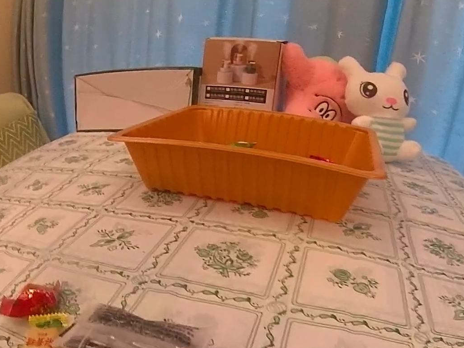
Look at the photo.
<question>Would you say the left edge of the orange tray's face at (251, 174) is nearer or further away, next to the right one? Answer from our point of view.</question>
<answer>further away</answer>
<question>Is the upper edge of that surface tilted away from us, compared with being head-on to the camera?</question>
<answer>no</answer>
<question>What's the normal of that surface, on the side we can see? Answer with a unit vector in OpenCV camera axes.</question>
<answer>x=-0.33, y=0.60, z=-0.73</answer>
